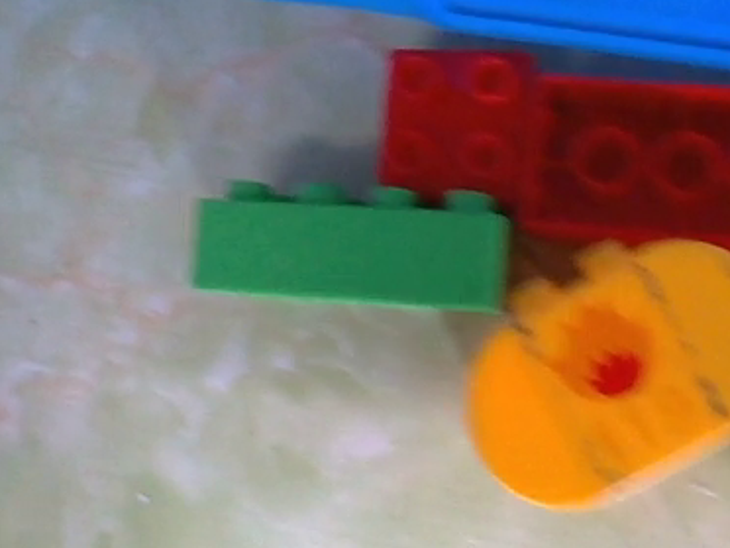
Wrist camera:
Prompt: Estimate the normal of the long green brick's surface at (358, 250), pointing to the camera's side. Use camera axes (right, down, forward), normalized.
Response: [-0.29, -0.09, -0.95]

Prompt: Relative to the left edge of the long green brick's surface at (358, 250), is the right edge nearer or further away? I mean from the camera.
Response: nearer

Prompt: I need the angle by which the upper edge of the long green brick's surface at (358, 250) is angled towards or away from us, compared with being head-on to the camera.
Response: away by 7 degrees

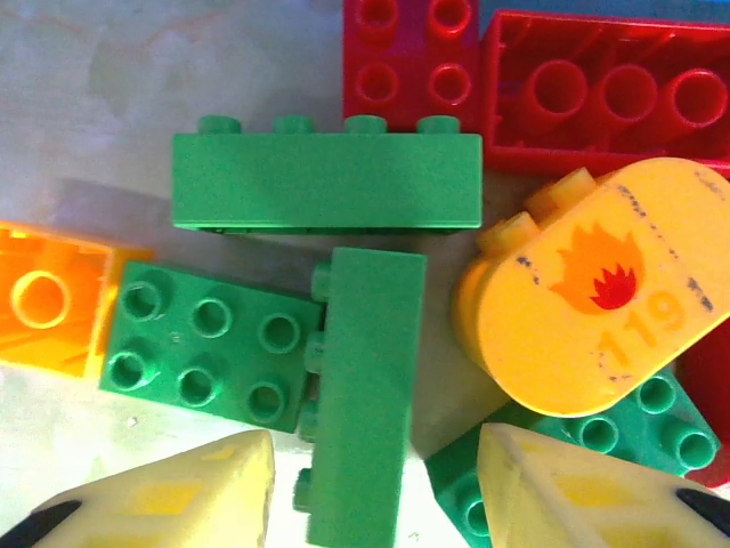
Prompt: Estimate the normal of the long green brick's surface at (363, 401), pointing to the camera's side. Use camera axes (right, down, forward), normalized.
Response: [-0.04, 0.02, -1.00]

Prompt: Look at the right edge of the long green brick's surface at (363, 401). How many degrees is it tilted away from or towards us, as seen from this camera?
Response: towards by 2 degrees

